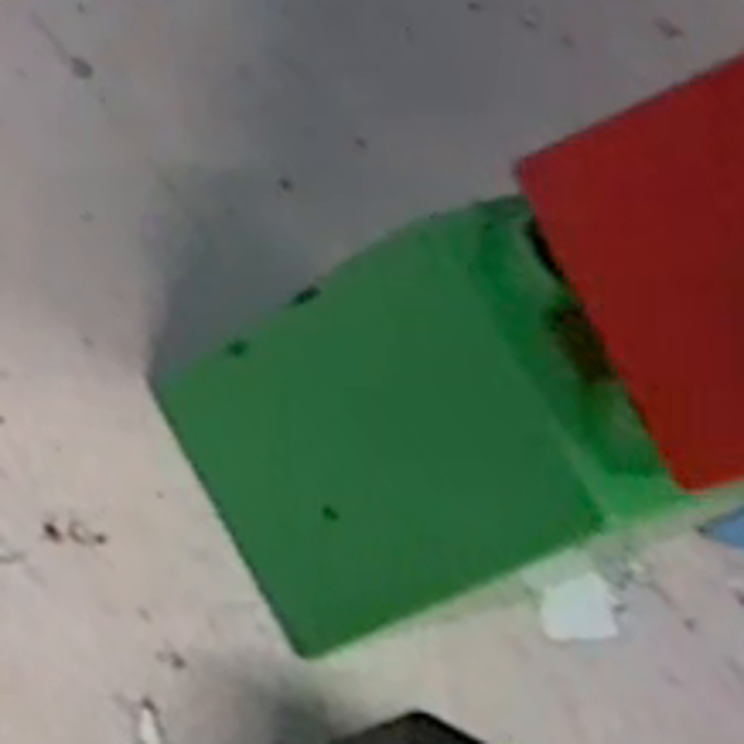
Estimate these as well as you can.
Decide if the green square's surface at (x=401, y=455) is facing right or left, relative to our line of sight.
left
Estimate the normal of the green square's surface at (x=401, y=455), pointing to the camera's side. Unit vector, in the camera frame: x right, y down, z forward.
(-0.61, 0.29, -0.74)
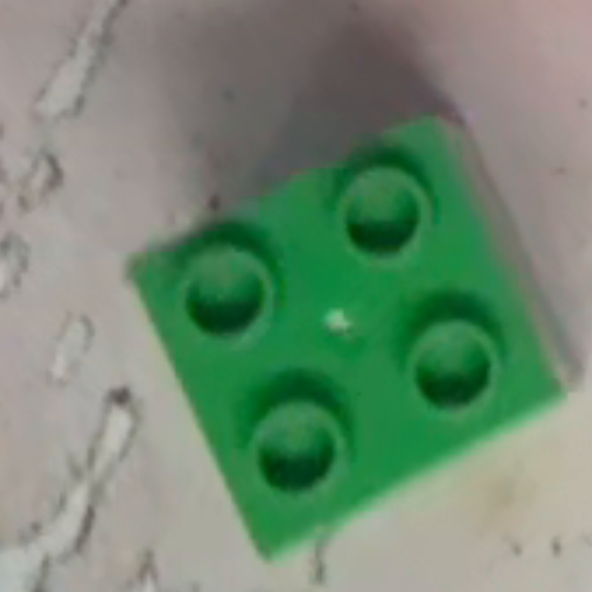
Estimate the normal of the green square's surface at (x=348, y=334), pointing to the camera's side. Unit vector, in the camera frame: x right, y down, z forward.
(-0.20, 0.01, -0.98)
